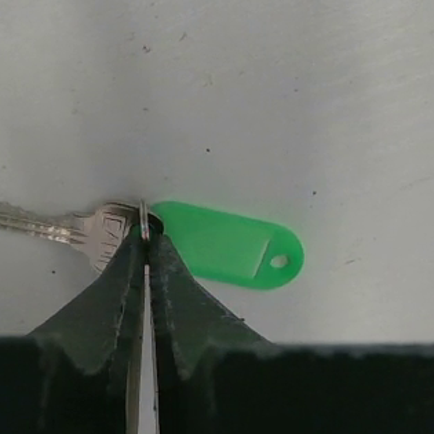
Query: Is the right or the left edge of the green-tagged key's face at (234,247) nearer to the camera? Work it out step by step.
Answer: Normal (right, down, forward): x=0.11, y=0.41, z=-0.91
Result: left
